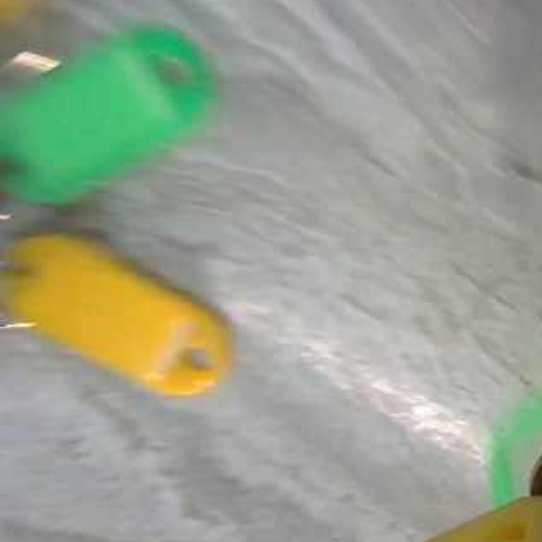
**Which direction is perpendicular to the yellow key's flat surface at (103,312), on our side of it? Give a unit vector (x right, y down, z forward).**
x=-0.32, y=0.14, z=-0.94

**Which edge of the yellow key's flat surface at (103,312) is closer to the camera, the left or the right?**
Right

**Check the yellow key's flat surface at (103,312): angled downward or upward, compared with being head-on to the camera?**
Down

